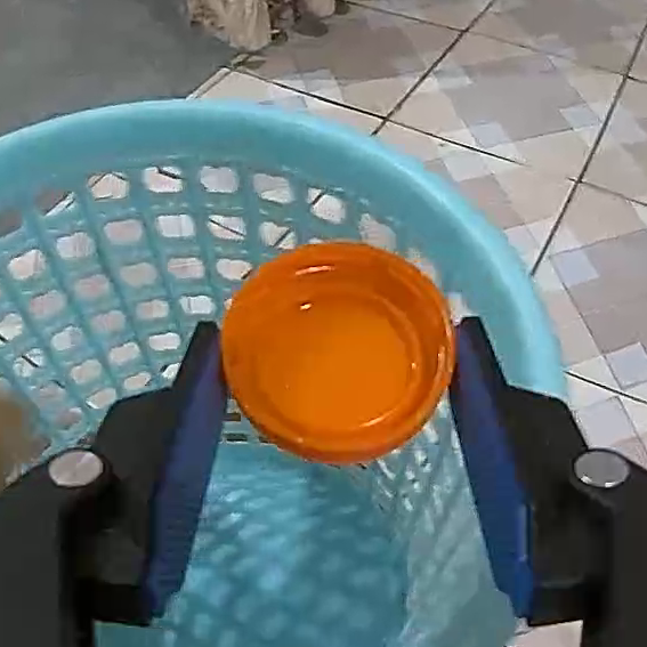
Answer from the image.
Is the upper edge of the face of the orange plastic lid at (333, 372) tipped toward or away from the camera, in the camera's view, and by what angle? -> 29° away.
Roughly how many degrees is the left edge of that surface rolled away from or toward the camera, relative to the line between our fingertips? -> 5° away.
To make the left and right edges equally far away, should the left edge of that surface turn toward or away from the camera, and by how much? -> Turn it 6° toward the camera.
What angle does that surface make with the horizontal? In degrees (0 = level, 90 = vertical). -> 3°.
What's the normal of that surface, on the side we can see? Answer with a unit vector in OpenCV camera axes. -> x=-0.10, y=-0.55, z=-0.83
